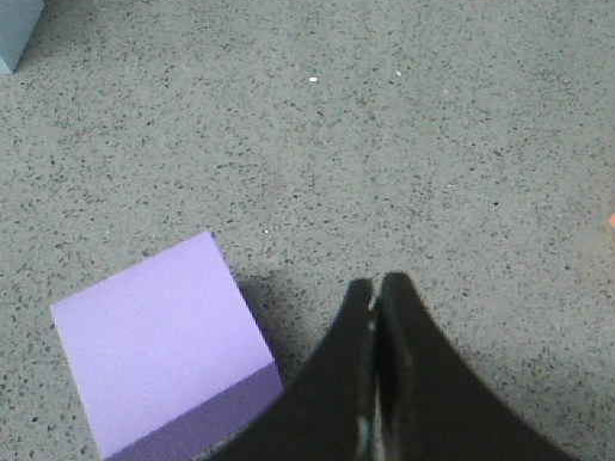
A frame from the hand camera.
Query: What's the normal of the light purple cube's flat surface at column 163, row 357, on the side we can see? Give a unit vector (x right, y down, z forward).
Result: (-0.04, -0.44, -0.90)
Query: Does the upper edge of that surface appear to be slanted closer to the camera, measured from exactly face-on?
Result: nope
